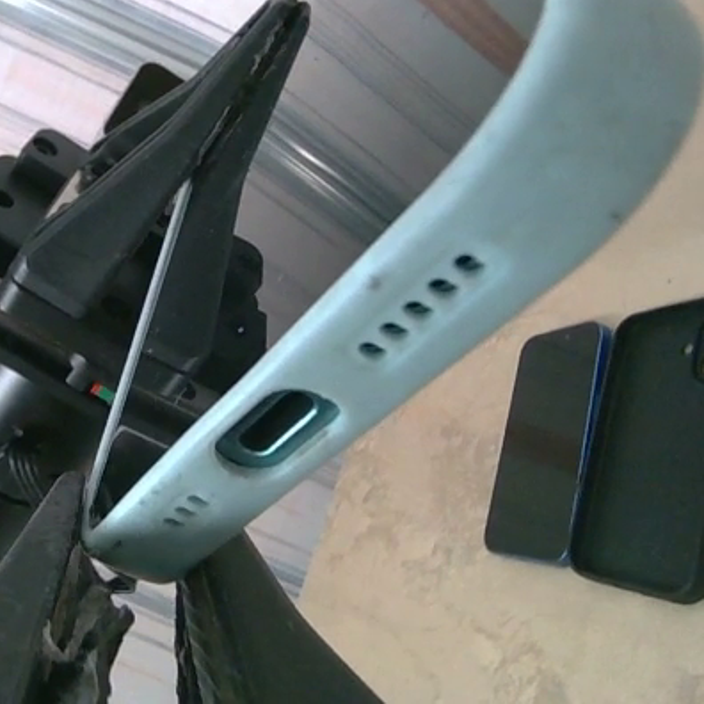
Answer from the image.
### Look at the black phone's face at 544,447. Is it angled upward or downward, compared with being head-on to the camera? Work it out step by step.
Normal (right, down, forward): (-0.86, -0.36, -0.36)
Result: Upward.

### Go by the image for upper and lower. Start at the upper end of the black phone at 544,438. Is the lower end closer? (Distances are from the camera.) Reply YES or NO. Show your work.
Ends: lower 519,561; upper 569,318
Axis, upper to lower (right, down, forward): (-0.27, 0.92, -0.28)
Result: YES

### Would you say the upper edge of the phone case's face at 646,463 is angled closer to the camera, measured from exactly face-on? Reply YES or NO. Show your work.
Normal (right, down, forward): (-0.85, -0.38, -0.37)
Result: NO

